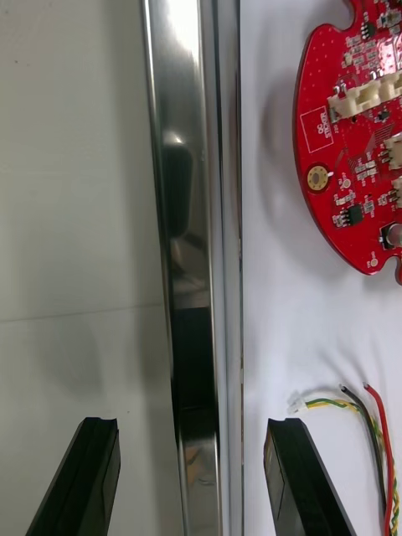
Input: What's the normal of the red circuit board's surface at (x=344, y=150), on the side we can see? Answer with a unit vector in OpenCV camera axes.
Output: (0.25, 0.23, -0.94)
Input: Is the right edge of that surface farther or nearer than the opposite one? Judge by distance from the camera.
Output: farther
